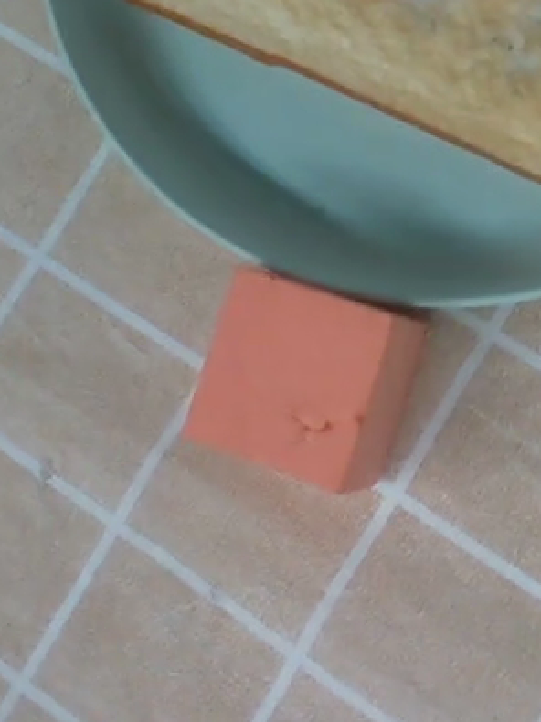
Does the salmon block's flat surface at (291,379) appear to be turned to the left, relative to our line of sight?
Yes.

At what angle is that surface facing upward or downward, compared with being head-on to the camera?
1° downward.

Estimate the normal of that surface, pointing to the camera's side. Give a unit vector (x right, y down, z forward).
[-0.28, 0.01, -0.96]

